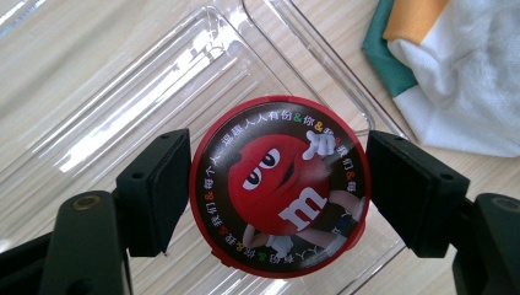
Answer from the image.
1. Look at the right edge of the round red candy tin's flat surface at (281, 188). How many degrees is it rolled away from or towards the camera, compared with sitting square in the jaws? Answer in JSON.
{"direction": "none", "degrees": 0}
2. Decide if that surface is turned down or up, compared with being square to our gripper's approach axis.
up
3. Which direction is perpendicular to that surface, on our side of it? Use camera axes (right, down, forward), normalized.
(0.00, 0.01, -1.00)
